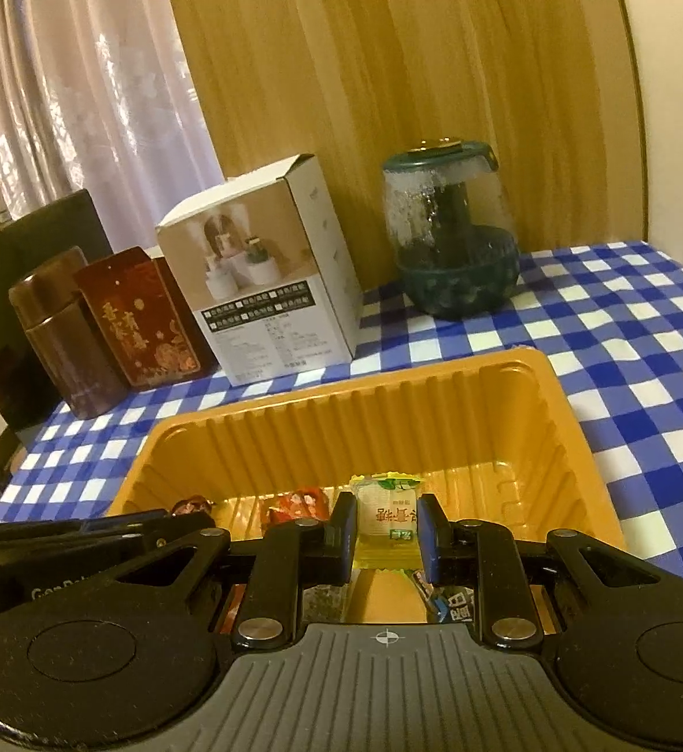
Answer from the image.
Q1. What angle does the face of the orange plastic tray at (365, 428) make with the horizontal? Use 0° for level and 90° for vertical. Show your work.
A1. Normal (right, down, forward): x=-0.18, y=0.37, z=-0.91
Up: x=-0.28, y=-0.79, z=-0.55
Result: 75 degrees

